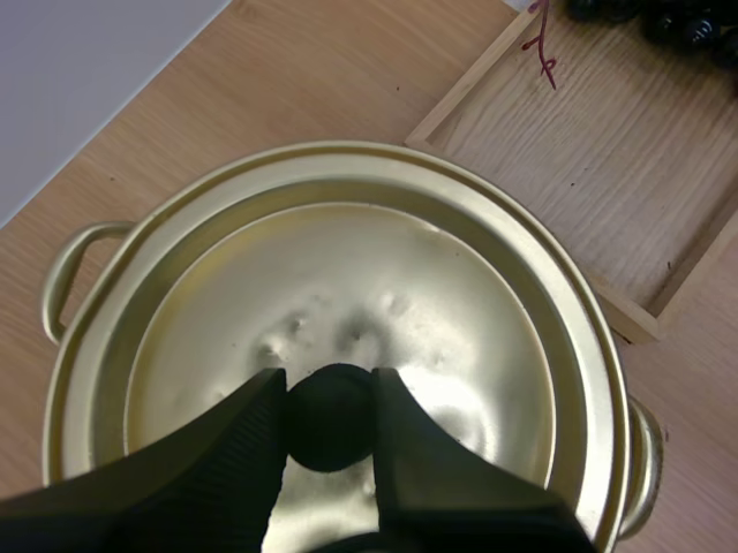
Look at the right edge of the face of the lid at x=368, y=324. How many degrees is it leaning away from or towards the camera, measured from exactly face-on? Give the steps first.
Normal (right, down, forward): [-0.03, -0.13, -0.99]
Result: Towards the camera by 2 deg.
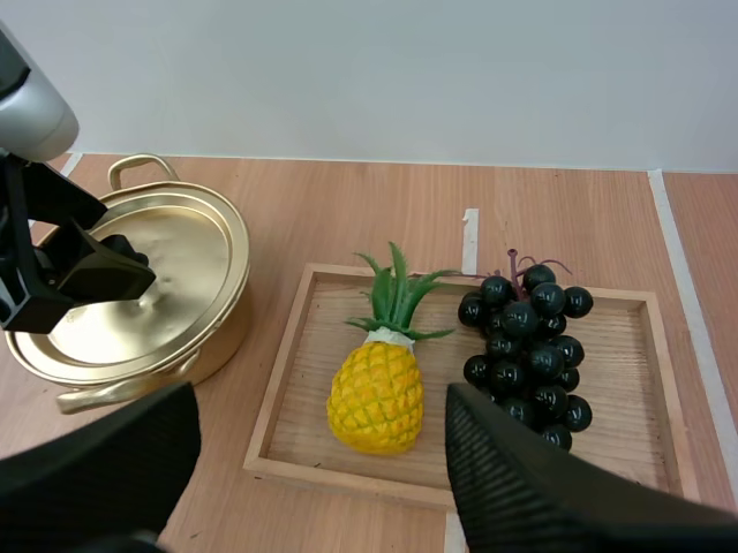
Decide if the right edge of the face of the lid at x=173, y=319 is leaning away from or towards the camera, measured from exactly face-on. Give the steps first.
Normal (right, down, forward): [-0.11, -0.56, -0.82]
Result: Towards the camera.
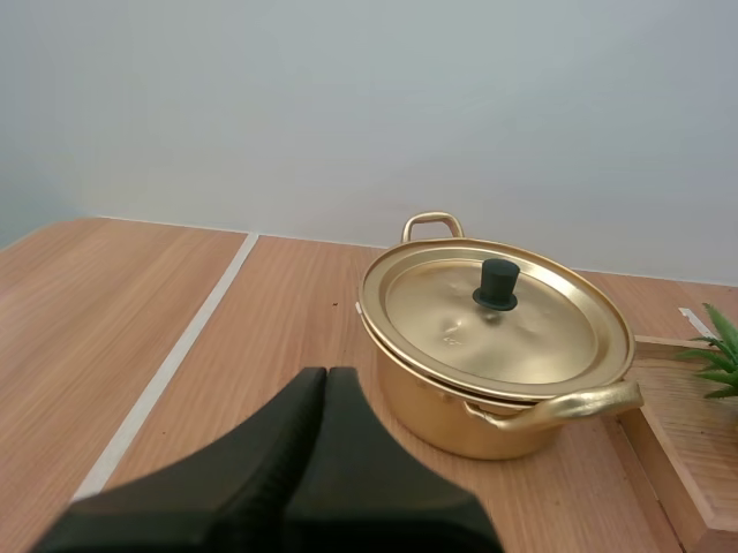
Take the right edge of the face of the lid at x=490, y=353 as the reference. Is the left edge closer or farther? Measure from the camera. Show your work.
Normal (right, down, forward): [0.07, -0.85, -0.52]
Result: Closer.
